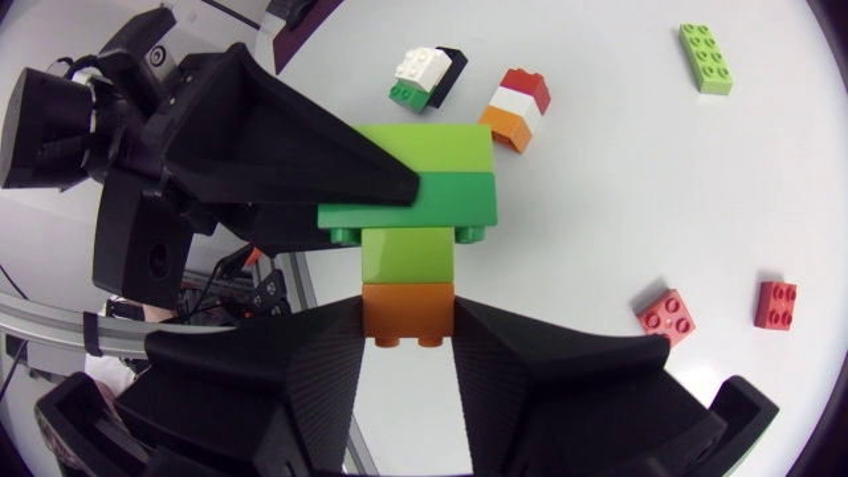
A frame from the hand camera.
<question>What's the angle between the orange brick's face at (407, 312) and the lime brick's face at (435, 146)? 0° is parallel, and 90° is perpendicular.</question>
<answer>7 deg</answer>
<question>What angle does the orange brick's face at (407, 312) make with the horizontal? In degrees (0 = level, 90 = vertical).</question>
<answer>34 deg</answer>
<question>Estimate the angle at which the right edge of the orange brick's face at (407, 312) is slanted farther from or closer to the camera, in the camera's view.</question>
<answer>4 deg closer</answer>
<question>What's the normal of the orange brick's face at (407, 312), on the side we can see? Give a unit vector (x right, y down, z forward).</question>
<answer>(-0.01, 0.05, -1.00)</answer>
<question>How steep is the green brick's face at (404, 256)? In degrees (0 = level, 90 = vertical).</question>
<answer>34 deg</answer>
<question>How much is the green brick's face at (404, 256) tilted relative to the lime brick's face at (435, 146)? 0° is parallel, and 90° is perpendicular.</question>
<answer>2 deg</answer>
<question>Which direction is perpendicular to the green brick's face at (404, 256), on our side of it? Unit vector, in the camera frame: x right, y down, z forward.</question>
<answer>(0.01, -0.04, -1.00)</answer>
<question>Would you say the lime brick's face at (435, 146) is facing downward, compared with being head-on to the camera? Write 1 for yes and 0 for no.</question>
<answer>0</answer>
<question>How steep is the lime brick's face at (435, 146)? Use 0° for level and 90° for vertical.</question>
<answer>35 deg</answer>
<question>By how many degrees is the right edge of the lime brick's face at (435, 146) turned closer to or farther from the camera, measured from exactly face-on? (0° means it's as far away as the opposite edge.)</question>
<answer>4 deg farther</answer>
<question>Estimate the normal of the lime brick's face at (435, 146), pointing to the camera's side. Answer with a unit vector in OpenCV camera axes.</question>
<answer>(0.03, -0.07, -1.00)</answer>
